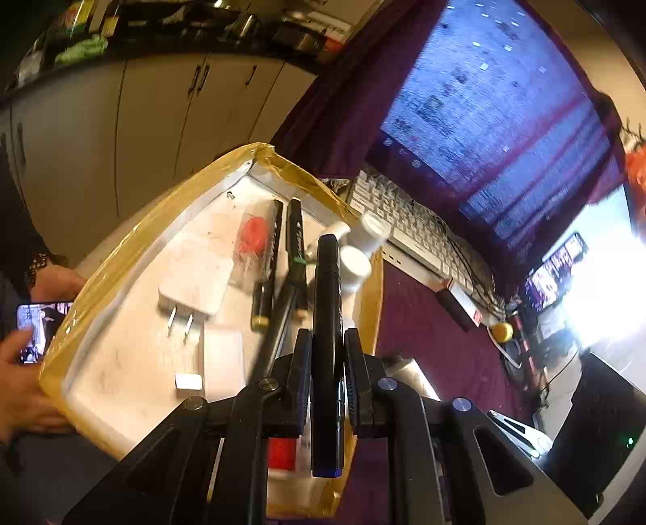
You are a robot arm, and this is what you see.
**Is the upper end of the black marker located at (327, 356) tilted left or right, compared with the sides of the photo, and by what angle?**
0°

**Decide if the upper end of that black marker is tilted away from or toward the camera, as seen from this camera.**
away

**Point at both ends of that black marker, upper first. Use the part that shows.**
(327, 234) and (326, 477)

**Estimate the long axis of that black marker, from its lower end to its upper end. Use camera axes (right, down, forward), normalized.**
x=0.01, y=-0.72, z=0.69

